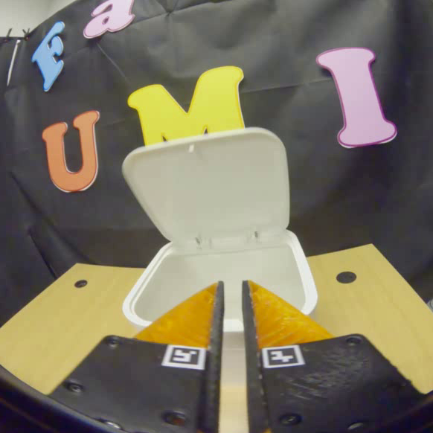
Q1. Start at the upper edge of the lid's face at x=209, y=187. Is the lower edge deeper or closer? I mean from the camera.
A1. deeper

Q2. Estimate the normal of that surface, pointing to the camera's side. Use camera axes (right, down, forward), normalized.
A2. x=-0.05, y=0.67, z=-0.74

